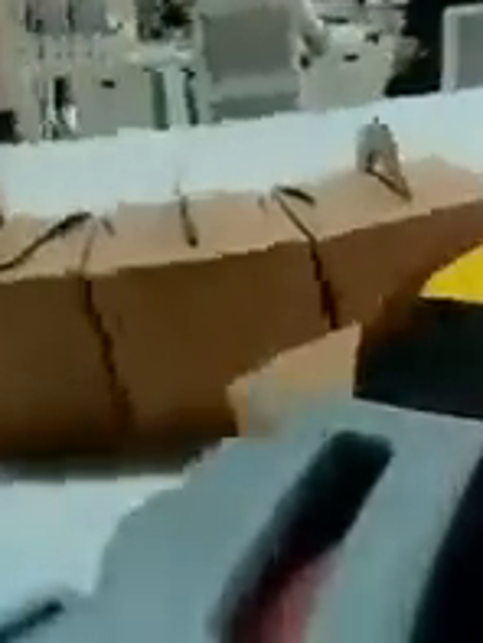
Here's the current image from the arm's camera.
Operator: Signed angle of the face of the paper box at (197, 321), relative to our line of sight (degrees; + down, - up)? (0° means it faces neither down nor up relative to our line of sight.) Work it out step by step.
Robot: Normal (right, down, forward): x=0.11, y=0.40, z=-0.91
Result: 24
